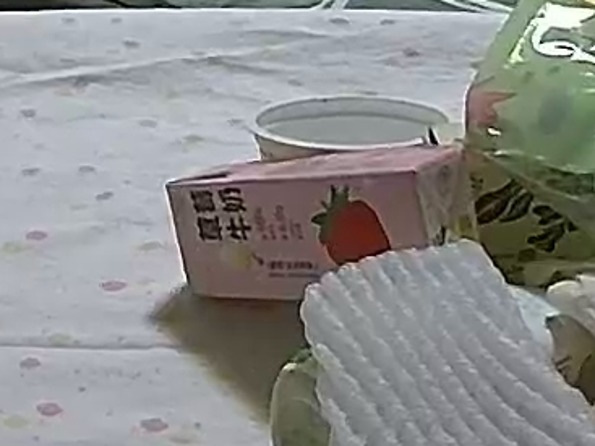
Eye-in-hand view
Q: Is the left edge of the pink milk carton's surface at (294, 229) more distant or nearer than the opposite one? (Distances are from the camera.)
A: more distant
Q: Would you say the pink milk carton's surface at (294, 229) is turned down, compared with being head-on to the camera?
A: yes
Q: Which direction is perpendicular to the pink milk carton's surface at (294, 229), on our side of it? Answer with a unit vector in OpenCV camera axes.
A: (-0.60, 0.32, -0.73)
